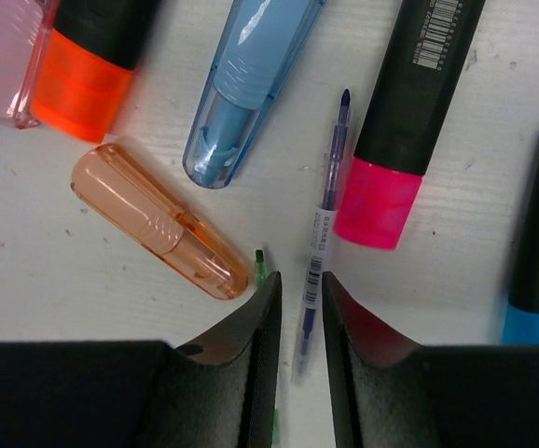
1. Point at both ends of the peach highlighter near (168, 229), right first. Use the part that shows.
(242, 293) and (83, 155)
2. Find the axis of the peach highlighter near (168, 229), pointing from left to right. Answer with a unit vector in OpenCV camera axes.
[0.70, 0.68, 0.22]
